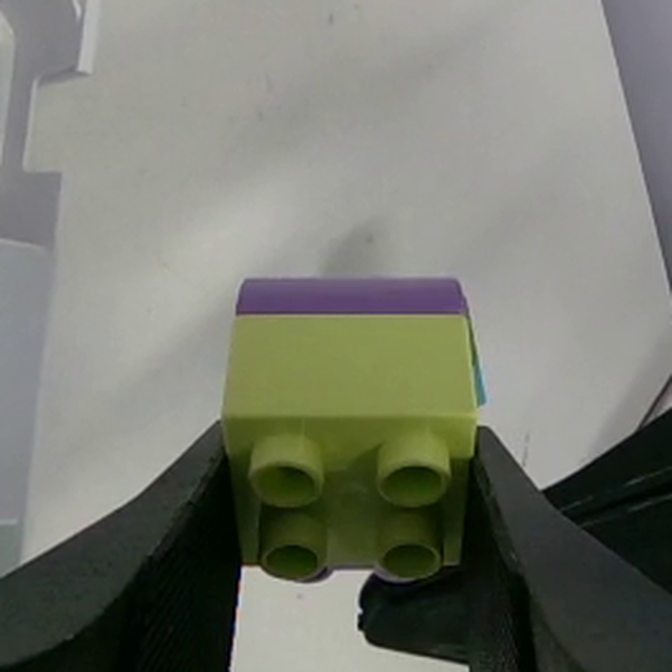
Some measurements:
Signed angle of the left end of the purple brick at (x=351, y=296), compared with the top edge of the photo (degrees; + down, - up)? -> 0
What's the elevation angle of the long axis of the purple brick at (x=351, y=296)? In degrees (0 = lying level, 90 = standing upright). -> 54°
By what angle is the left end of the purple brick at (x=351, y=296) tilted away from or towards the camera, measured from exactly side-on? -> 5° away from the camera
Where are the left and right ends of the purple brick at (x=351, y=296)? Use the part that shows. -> (x=237, y=296) and (x=465, y=296)
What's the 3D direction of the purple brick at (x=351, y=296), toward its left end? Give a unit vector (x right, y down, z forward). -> [-0.99, 0.00, 0.11]
